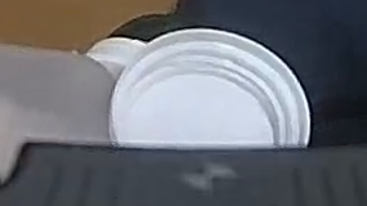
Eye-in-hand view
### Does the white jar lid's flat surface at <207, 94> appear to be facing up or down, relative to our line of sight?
up

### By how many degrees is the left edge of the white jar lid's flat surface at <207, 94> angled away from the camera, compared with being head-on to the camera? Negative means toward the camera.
-9

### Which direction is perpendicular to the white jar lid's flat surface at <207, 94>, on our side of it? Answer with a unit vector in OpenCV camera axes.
(0.12, -0.50, -0.86)

